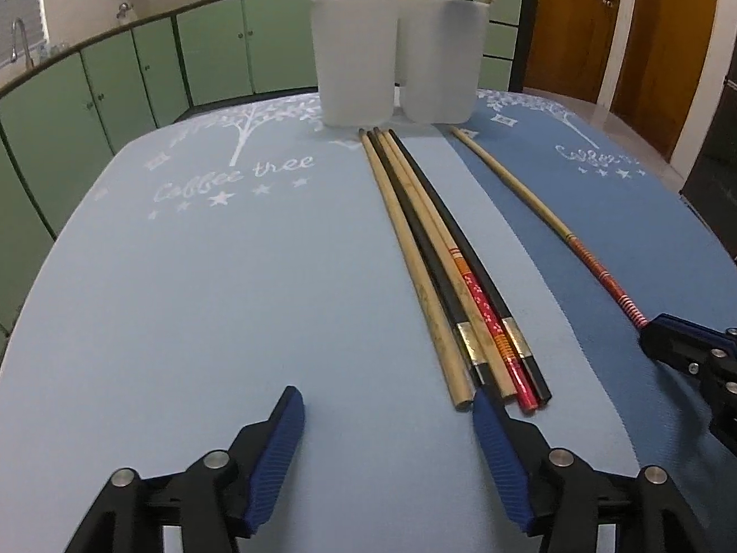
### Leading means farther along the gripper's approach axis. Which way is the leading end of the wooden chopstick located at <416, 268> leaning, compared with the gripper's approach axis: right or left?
left

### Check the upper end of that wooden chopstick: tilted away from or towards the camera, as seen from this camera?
away

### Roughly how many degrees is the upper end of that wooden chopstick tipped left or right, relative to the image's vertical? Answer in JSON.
{"direction": "left", "degrees": 21}

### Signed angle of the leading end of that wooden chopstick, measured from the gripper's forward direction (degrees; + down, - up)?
-37

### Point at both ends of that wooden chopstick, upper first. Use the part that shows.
<361, 129> and <467, 409>

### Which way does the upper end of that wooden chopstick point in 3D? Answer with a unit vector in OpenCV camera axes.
[-0.18, -0.73, 0.66]

